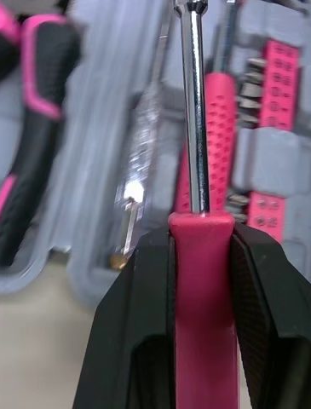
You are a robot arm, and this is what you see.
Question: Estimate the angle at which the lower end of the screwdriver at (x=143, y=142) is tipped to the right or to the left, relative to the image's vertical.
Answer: 11 degrees left.

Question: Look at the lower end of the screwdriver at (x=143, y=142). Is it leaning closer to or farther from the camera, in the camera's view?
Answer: Closer.

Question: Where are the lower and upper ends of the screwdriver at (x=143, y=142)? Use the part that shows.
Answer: (x=119, y=270) and (x=171, y=0)

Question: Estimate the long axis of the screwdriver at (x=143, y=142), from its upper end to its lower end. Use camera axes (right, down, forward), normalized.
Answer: [-0.18, 0.97, -0.15]

